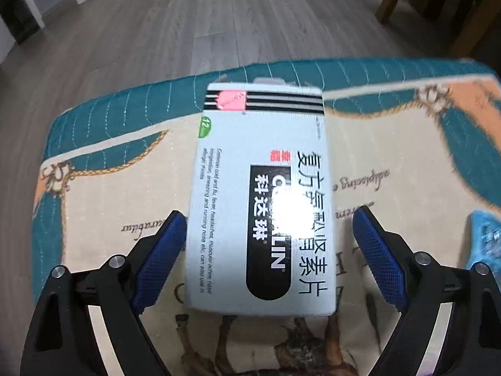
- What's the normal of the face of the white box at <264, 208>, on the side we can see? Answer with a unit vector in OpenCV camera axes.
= [-0.06, -0.27, -0.96]
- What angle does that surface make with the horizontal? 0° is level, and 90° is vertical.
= 1°
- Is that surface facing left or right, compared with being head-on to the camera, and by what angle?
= 0°
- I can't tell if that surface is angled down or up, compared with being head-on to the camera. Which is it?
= up
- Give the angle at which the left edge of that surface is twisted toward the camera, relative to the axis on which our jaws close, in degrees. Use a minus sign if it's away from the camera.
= 0
